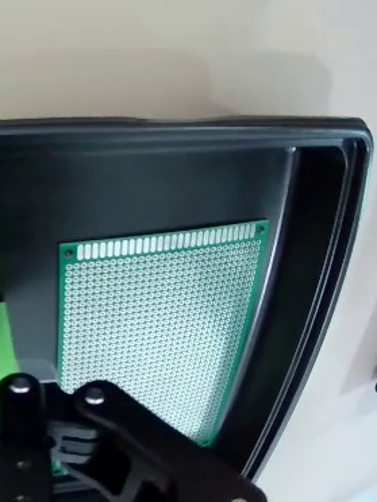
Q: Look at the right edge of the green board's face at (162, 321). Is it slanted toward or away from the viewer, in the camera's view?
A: Away
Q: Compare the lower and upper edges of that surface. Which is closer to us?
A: Upper
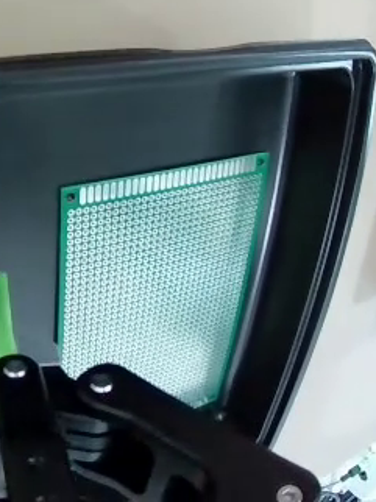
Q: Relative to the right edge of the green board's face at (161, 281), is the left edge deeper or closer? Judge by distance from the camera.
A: Closer
